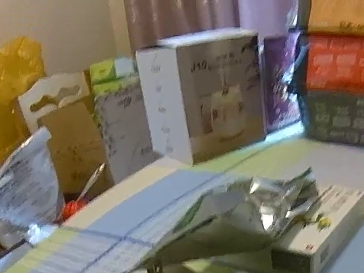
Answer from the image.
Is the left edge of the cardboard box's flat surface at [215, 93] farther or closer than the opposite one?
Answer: closer
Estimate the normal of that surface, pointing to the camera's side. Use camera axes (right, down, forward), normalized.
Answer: x=0.47, y=0.15, z=-0.87
